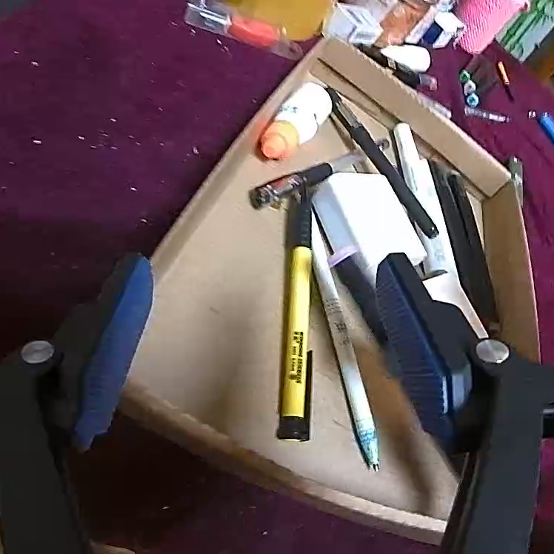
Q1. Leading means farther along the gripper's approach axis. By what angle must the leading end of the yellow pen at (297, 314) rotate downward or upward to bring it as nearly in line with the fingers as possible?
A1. Turn it 27 degrees down

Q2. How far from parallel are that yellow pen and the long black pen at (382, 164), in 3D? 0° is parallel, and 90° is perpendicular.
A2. 30 degrees

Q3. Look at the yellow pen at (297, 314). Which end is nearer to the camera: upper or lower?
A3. Lower

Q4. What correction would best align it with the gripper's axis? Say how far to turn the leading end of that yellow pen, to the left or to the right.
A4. Turn it 5 degrees left

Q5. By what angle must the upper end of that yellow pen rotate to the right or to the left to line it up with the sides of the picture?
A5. Turn it 2 degrees left

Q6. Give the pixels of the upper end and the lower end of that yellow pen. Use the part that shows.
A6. (301, 187) and (292, 440)

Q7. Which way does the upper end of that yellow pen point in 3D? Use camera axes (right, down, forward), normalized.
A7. x=0.05, y=-0.86, z=0.50

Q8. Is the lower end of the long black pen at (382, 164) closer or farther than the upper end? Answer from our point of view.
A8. Closer

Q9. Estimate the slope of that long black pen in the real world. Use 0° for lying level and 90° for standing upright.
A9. 5 degrees

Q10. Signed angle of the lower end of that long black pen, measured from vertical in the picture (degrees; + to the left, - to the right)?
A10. -37

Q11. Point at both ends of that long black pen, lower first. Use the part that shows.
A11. (435, 237) and (326, 91)

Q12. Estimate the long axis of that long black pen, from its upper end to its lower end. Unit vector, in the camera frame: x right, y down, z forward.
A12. x=0.44, y=0.84, z=-0.33

